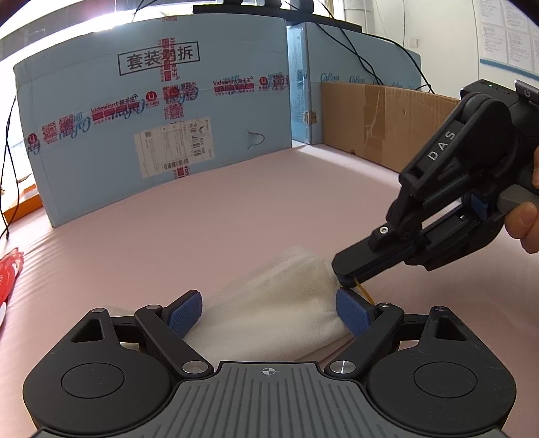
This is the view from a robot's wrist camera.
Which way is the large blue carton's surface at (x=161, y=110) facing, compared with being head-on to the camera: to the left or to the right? right
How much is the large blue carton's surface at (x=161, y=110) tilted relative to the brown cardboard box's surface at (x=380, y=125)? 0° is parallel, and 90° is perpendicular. 81°
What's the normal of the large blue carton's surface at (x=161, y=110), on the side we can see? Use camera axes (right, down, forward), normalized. (0.55, 0.37, -0.75)
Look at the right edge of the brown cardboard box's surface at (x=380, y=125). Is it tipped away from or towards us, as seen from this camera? towards
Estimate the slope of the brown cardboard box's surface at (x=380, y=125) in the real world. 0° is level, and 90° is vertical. 87°
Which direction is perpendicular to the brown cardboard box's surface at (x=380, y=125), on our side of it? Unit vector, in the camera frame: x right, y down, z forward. (-0.90, 0.31, -0.31)
